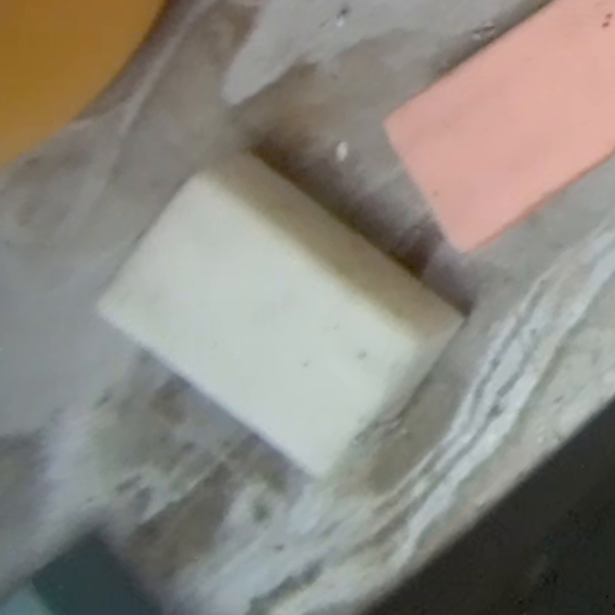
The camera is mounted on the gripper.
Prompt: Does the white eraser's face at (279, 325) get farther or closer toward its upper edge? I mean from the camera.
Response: Closer

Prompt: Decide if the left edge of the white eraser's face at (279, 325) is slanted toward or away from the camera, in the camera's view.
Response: Away

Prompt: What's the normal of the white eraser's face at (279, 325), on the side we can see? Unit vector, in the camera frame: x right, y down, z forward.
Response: [-0.62, 0.30, -0.73]

